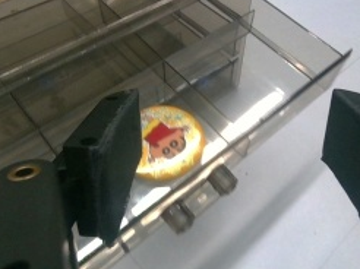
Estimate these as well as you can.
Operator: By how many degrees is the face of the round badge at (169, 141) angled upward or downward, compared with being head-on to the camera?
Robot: Upward by 33 deg.
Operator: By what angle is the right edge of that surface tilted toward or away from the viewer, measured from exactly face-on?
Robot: Toward the viewer by 3 deg.
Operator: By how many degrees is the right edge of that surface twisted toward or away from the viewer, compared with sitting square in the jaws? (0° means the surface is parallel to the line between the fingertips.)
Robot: Away from the viewer by 4 deg.
